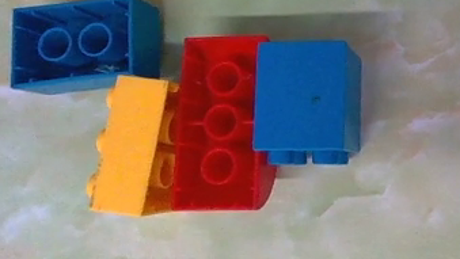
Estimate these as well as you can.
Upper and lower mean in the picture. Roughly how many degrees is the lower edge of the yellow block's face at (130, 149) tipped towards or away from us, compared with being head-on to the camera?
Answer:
3° towards
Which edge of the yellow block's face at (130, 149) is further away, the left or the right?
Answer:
left
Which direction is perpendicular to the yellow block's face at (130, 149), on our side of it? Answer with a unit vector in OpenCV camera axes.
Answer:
(-0.39, -0.07, -0.92)
